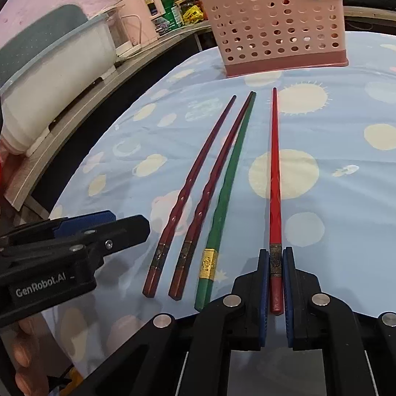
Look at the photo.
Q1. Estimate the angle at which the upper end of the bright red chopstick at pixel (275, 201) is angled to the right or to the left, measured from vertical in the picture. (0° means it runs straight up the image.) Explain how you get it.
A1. Ends: upper (274, 88); lower (276, 314)
Result: 1 degree left

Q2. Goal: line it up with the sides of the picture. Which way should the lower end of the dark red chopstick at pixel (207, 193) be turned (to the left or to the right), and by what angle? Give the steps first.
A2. Ends: lower (173, 299); upper (252, 91)
Result: turn it 21 degrees right

